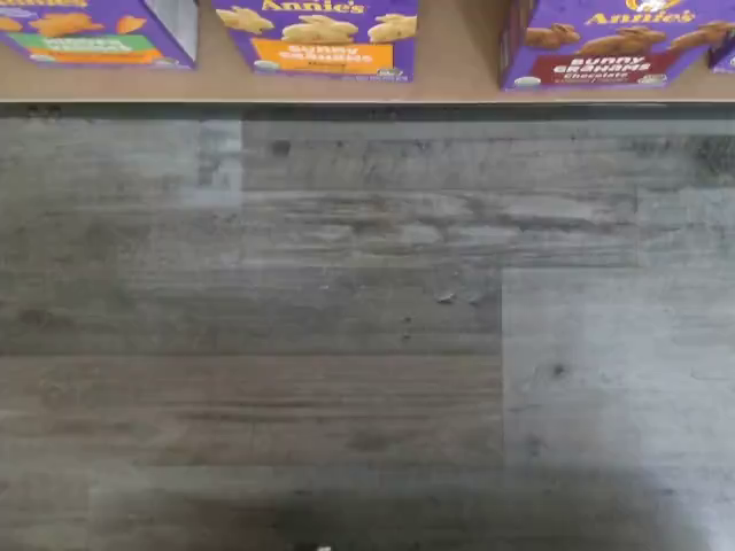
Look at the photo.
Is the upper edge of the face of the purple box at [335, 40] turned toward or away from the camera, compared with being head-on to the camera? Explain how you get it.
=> Normal (right, down, forward): (-0.05, 1.00, -0.05)
Result: toward
